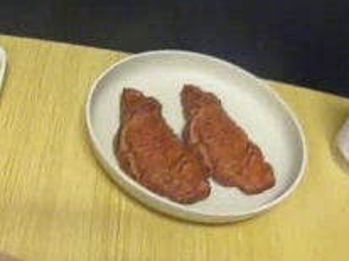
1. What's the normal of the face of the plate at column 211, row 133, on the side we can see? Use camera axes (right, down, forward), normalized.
(0.24, -0.67, -0.70)
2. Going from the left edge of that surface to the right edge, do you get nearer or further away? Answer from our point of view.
further away
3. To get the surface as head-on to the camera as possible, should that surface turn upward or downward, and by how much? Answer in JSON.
{"turn": "down", "degrees": 44}
